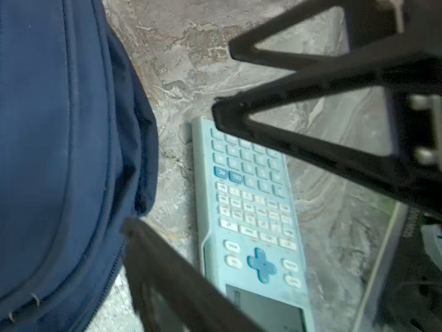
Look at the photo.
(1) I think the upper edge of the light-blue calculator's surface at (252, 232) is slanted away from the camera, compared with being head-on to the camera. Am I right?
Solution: Yep.
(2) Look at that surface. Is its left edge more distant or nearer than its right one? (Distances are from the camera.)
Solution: Nearer.
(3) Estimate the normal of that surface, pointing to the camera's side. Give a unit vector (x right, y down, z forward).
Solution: [0.66, -0.23, -0.71]
